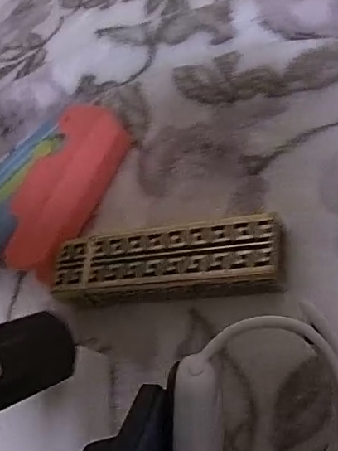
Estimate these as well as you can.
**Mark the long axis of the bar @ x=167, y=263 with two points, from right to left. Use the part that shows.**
x=286, y=250 and x=47, y=277

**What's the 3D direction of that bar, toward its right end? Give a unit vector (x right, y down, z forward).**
[0.90, -0.12, -0.42]

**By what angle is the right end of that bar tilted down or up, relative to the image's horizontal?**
6 degrees up

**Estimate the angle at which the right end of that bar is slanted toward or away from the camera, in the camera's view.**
27 degrees toward

